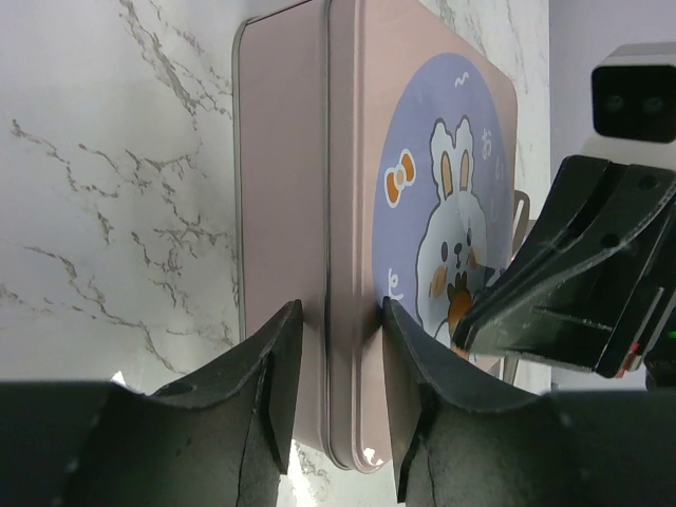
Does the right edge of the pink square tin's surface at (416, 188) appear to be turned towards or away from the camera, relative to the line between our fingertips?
Away.
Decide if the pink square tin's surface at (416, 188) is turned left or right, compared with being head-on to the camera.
Right.
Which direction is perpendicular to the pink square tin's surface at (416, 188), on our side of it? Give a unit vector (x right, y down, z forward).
x=0.78, y=0.09, z=-0.62
